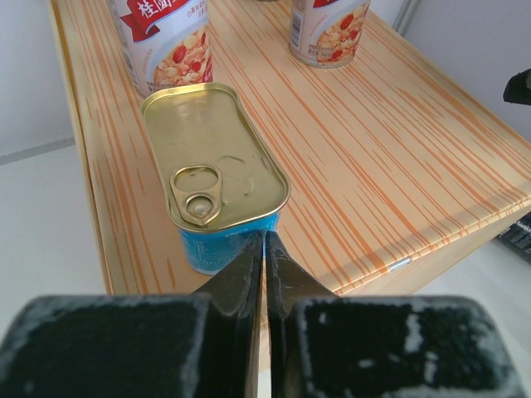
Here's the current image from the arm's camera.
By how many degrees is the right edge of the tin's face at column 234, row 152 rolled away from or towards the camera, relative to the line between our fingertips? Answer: away by 4 degrees
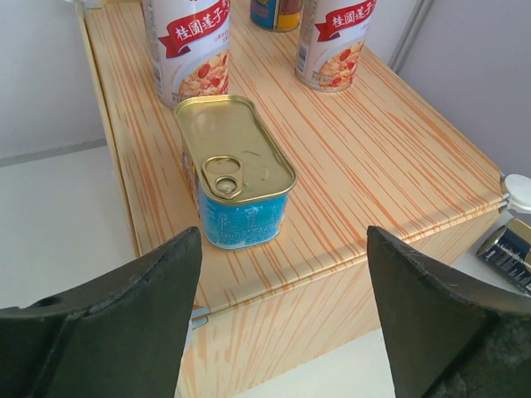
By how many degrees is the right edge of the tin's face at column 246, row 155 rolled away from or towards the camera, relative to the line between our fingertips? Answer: away by 9 degrees
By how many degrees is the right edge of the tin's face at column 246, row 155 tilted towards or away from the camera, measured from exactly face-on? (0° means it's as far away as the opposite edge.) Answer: away by 6 degrees
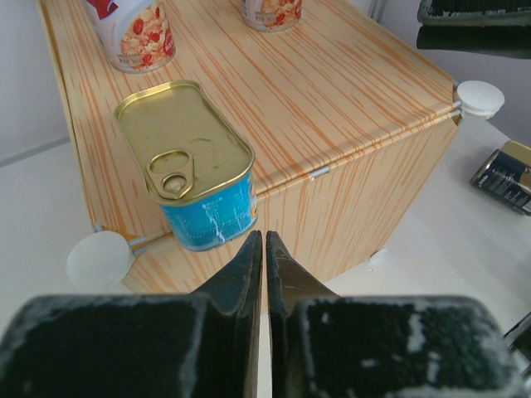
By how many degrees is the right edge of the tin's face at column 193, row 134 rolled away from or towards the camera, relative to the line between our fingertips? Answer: towards by 3 degrees
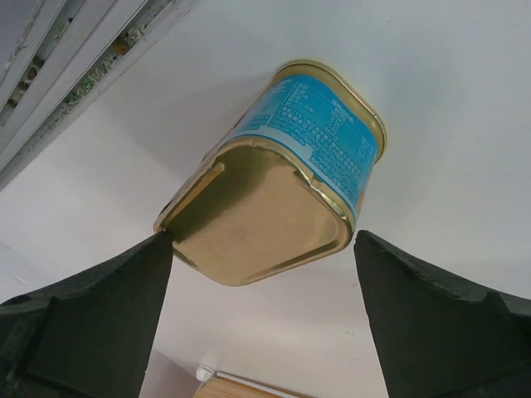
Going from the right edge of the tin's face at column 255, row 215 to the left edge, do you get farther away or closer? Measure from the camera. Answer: farther away
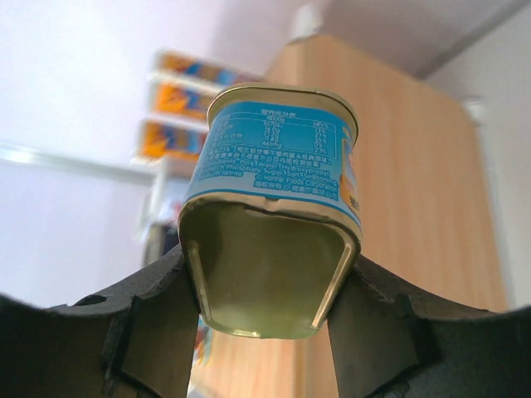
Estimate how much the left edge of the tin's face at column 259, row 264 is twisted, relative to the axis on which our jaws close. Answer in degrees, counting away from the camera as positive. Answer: 5
